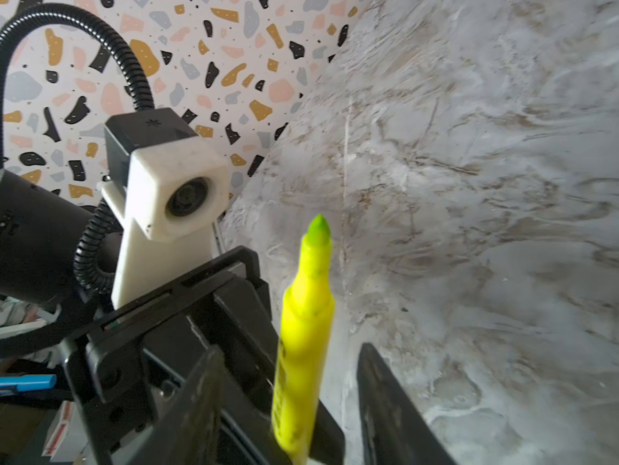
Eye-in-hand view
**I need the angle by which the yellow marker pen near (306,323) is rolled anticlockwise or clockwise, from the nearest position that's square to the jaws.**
Clockwise by 5 degrees

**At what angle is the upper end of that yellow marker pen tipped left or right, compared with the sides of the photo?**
Right by 7 degrees

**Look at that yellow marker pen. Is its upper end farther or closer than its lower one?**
Closer

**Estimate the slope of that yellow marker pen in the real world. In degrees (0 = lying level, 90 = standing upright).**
34 degrees

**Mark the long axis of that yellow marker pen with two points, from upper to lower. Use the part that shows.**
(320,215) and (288,463)

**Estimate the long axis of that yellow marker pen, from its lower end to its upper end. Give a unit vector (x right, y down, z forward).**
[0.12, -0.87, -0.47]

